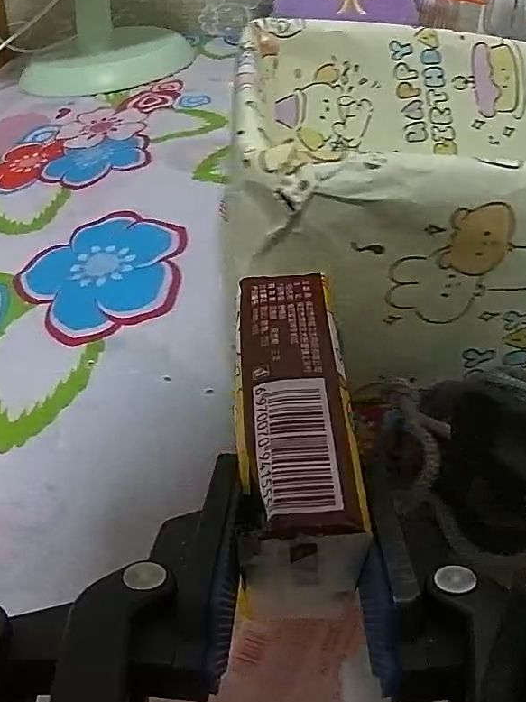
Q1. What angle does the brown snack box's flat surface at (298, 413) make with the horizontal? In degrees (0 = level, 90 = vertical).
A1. 5°

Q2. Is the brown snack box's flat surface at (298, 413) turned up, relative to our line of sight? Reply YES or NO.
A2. YES

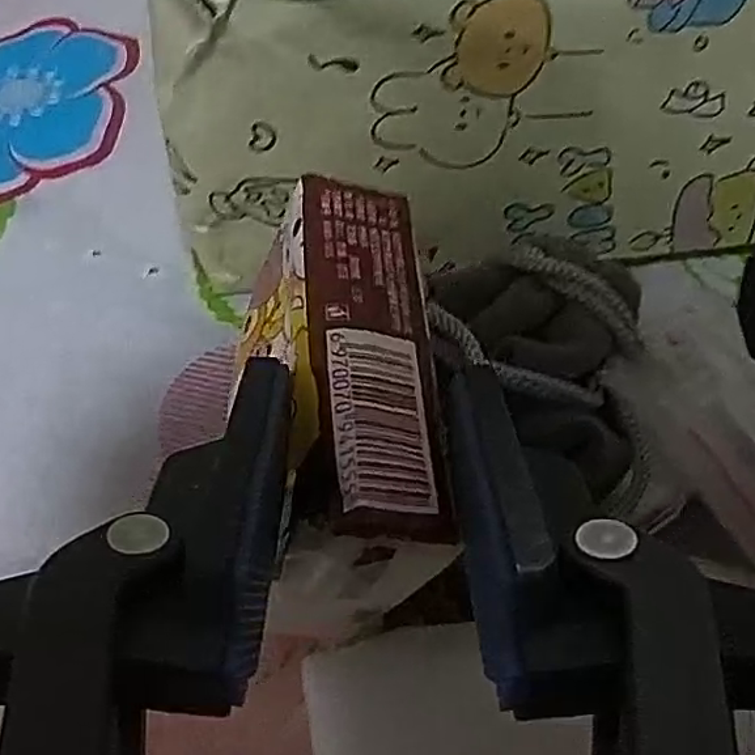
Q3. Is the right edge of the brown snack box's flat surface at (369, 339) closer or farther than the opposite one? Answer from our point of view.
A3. farther

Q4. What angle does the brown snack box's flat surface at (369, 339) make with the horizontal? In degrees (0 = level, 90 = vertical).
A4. 13°

